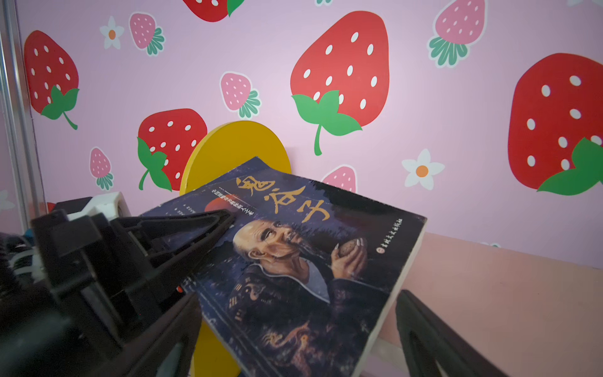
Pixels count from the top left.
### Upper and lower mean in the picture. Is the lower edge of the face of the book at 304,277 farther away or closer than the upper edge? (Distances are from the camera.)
closer

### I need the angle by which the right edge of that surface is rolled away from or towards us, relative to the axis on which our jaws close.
towards us by 7 degrees

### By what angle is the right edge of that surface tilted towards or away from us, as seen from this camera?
towards us by 7 degrees

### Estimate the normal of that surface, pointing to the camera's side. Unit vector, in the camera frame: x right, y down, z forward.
[-0.11, -0.82, -0.56]

